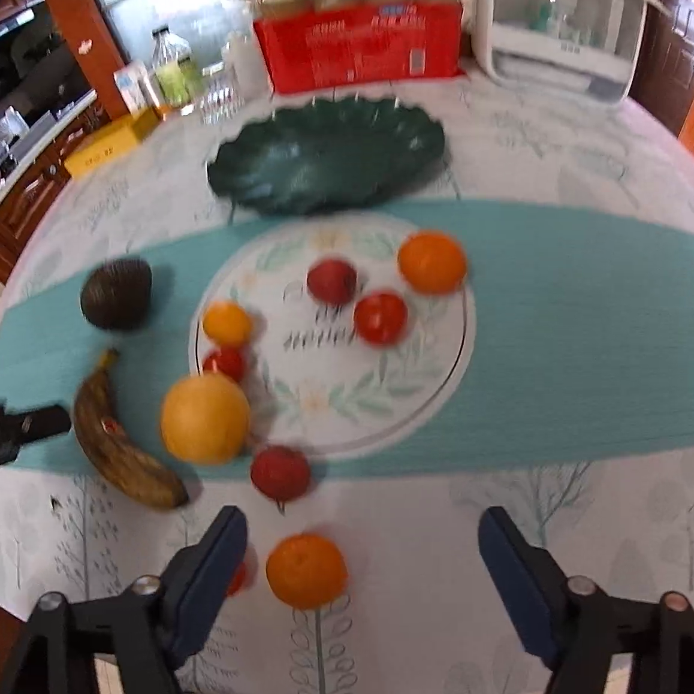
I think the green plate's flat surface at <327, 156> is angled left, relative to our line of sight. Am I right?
Yes.
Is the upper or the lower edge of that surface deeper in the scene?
The upper edge.
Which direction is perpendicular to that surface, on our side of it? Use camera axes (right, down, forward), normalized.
x=-0.14, y=-0.46, z=-0.87
